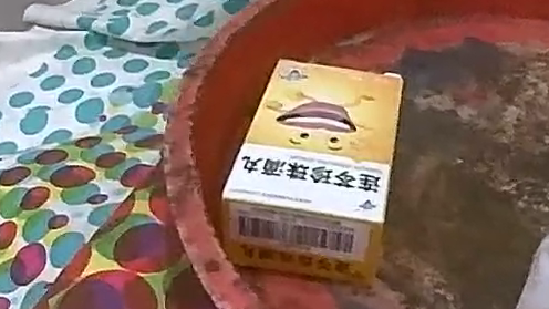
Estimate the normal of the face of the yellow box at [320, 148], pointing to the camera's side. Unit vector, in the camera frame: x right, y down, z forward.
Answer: (0.02, -0.78, -0.62)
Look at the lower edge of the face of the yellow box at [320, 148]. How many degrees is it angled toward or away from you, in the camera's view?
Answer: Toward me by 52°
